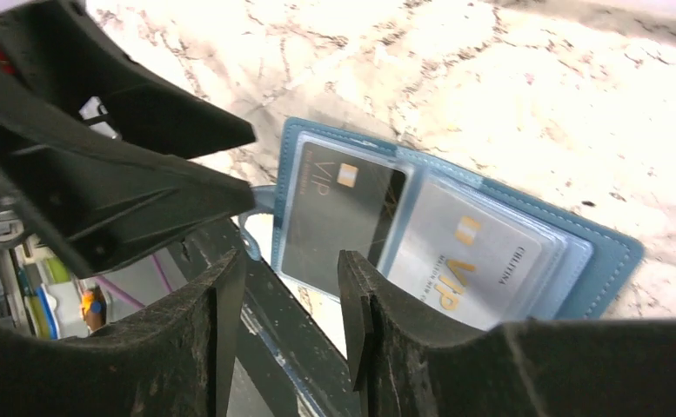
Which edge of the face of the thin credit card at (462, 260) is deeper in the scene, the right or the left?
left
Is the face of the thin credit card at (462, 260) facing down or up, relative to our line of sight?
down
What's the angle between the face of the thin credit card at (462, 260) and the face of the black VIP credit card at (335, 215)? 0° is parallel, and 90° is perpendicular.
21 degrees
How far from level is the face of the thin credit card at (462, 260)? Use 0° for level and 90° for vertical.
2 degrees
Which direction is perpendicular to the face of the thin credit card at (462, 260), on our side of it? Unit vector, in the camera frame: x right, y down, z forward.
[-0.69, 0.15, -0.71]
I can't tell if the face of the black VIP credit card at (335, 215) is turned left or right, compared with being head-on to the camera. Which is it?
left
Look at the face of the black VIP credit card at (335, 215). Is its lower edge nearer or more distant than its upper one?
more distant
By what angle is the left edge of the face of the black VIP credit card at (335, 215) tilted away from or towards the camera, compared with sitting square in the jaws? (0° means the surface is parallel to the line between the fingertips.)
29 degrees away
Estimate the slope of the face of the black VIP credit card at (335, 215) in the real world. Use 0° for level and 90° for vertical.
19 degrees
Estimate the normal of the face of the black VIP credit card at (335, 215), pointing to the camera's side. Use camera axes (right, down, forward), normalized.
[-0.41, 0.33, -0.85]
